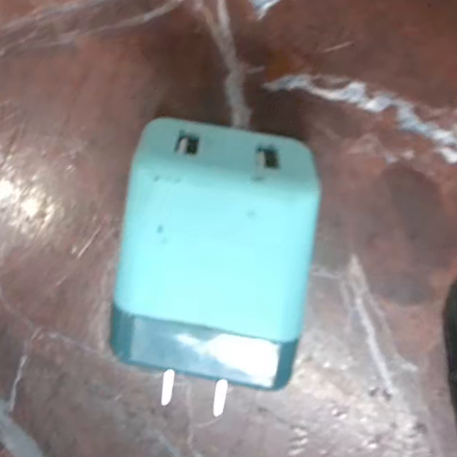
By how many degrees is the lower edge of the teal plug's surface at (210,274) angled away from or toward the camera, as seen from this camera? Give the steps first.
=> Normal (right, down, forward): (-0.02, 0.48, -0.88)
Result: 32 deg away.
